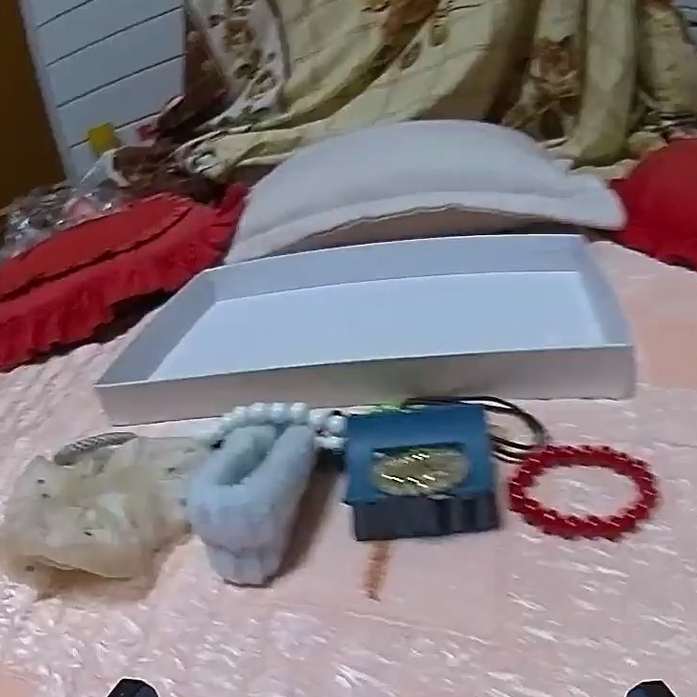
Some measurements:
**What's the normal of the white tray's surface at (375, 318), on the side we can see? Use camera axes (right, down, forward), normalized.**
(-0.19, -0.87, -0.45)

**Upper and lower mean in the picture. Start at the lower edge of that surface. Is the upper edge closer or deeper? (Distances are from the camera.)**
deeper

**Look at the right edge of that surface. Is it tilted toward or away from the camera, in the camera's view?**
toward the camera

